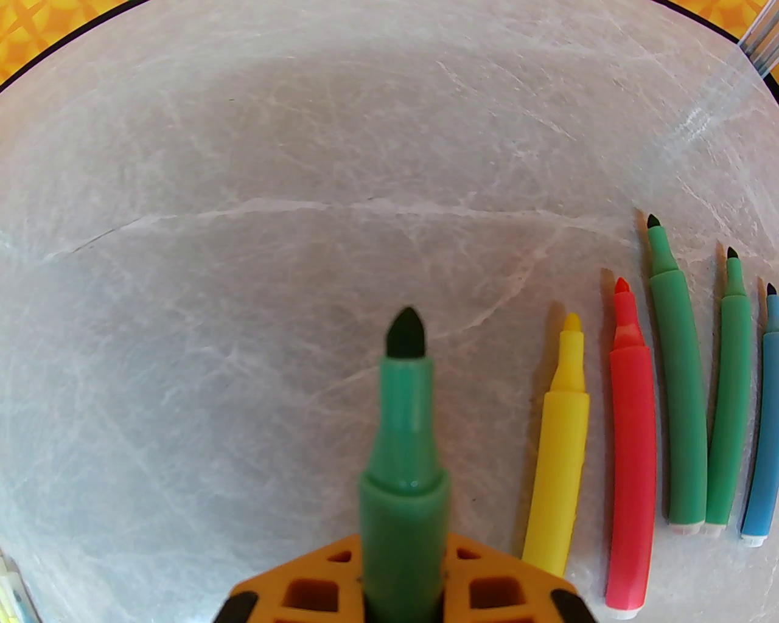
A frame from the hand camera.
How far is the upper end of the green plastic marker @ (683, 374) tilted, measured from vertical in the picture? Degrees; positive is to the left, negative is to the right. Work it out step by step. Ends: upper (651, 214); lower (683, 534)
Result: 6
